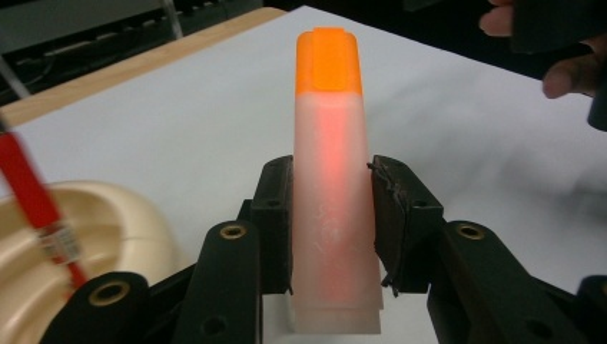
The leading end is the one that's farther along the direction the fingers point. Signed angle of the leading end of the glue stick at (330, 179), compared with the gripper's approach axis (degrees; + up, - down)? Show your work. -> Ends: upper (328, 28); lower (333, 332)
Axis, lower to upper (right, down, forward): [0.02, -0.93, 0.36]
Fingers: [0.00, -0.30, 0.95]
Result: 51
